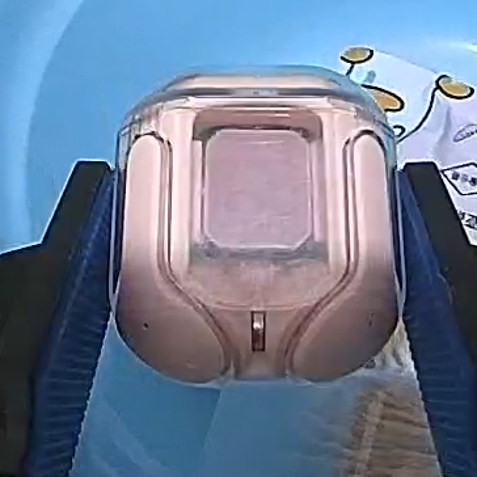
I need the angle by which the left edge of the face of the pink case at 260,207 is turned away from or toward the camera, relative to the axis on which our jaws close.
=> 1 deg away.
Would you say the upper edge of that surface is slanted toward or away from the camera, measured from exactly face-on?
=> Away.
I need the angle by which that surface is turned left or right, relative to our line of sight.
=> 0 deg.
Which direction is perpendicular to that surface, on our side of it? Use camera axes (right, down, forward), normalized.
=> x=-0.02, y=-0.31, z=-0.95
